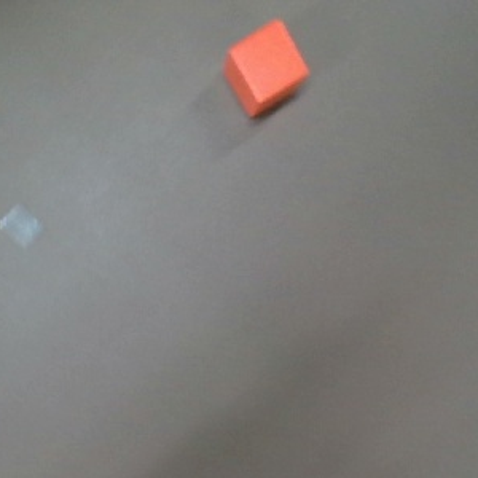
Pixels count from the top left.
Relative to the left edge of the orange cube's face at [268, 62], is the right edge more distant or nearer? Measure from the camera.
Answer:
More distant.
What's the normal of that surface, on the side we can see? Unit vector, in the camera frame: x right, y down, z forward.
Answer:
[0.17, -0.04, -0.99]
